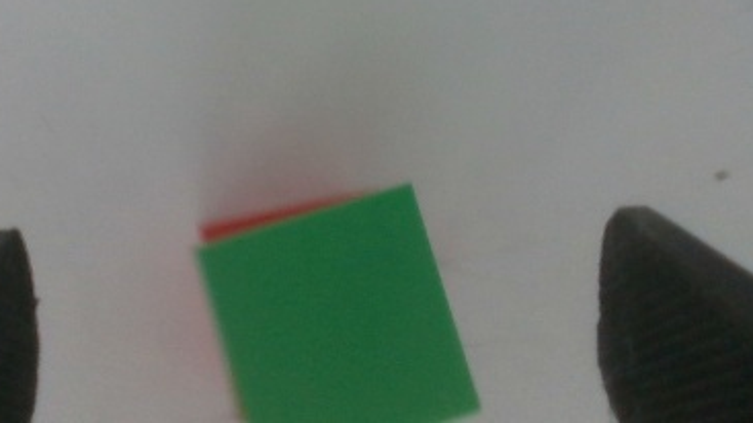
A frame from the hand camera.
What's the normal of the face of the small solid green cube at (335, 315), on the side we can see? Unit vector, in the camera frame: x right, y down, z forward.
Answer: x=0.08, y=0.07, z=-0.99
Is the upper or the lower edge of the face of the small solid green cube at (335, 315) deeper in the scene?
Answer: Lower
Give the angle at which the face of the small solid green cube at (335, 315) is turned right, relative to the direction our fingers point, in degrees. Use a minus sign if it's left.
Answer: 1
